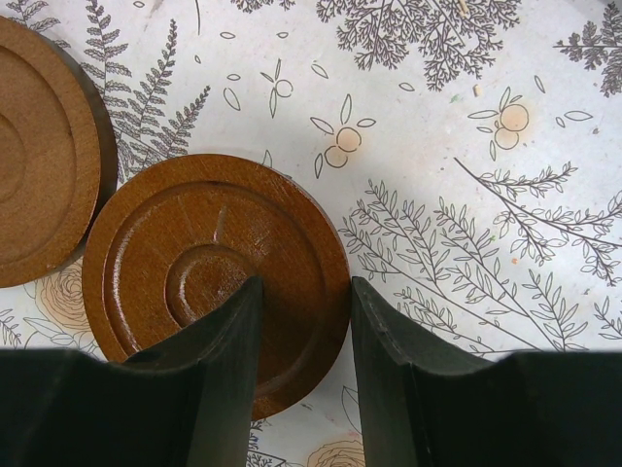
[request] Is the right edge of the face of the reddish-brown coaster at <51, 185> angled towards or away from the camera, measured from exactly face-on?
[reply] Towards.
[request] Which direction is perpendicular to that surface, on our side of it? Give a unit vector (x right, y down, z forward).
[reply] x=-0.19, y=0.10, z=-0.98
